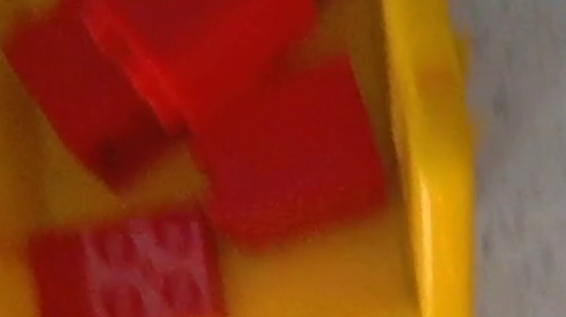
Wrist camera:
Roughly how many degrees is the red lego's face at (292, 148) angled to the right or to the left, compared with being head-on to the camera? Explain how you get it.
Normal (right, down, forward): x=-0.11, y=-0.24, z=-0.97
Result: 6 degrees left.
